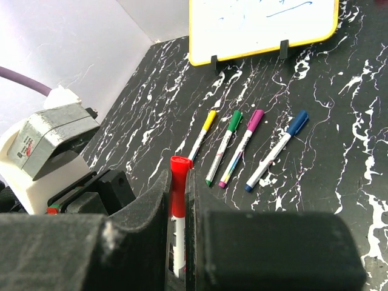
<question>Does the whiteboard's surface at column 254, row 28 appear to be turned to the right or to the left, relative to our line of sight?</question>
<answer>Left.</answer>
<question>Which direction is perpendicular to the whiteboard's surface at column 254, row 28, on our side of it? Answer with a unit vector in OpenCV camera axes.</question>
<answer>(-0.65, 0.01, -0.76)</answer>
